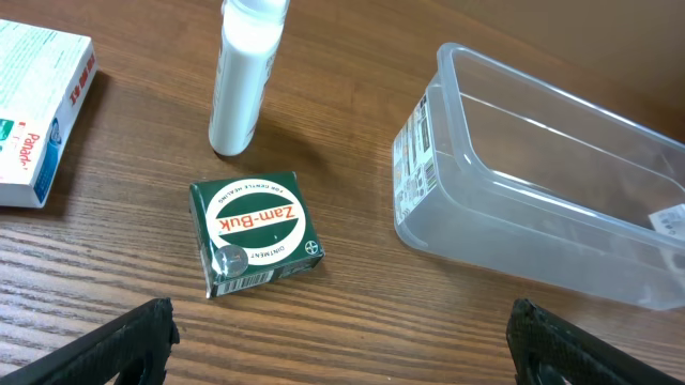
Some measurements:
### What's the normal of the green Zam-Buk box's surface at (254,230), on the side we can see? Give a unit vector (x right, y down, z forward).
[0.33, -0.52, -0.79]

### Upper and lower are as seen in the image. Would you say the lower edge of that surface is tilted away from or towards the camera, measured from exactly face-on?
Towards the camera

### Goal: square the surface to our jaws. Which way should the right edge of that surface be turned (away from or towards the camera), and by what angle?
Turn it towards the camera by 19°

